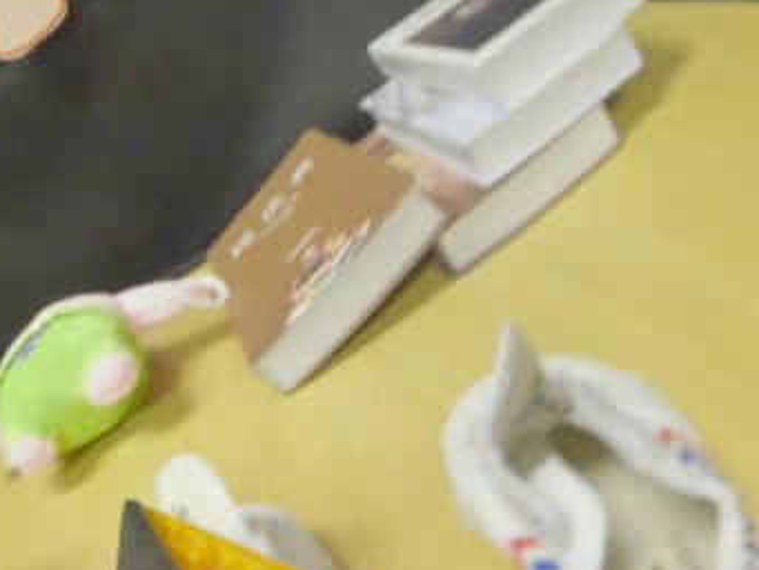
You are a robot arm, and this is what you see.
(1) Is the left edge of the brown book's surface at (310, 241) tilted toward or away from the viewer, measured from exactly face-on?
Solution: away from the viewer
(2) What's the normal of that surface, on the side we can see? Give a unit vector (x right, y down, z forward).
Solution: (-0.68, -0.57, -0.47)
